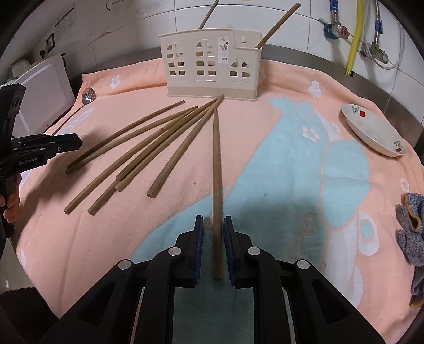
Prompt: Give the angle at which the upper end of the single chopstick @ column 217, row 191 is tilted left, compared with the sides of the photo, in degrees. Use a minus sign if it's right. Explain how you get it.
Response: Ends: upper column 215, row 102; lower column 217, row 280
Result: 1

